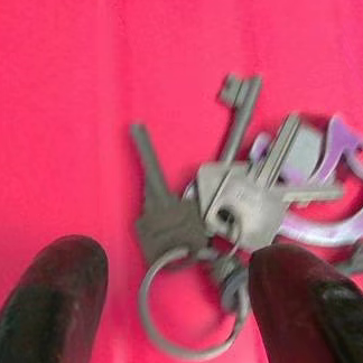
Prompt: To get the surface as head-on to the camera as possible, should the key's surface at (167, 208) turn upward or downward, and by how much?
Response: turn it down by 21°

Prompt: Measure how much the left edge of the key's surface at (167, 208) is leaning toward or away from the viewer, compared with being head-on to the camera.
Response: away by 3°

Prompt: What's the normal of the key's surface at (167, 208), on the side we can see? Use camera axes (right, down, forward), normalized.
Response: [-0.01, -0.41, -0.91]

